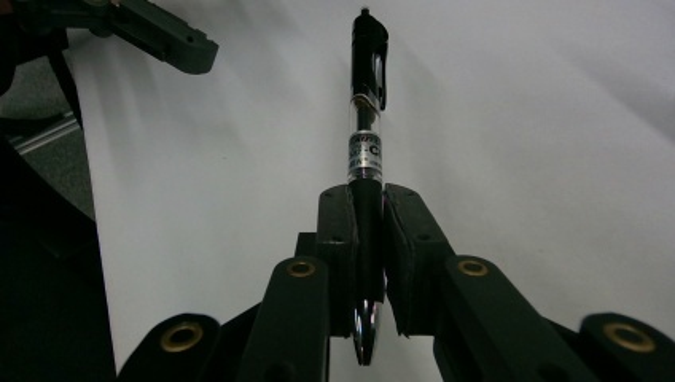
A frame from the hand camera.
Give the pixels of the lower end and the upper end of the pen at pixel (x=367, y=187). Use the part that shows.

(x=367, y=364) and (x=368, y=8)

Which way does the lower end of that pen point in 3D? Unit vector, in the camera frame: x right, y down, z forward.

x=-0.04, y=0.88, z=-0.48

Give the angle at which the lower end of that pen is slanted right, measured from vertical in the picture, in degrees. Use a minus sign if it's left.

0

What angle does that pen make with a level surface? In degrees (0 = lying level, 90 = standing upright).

3°.

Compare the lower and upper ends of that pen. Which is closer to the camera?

The lower end.

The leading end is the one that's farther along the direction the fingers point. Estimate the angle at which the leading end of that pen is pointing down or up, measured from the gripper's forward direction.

43° up.

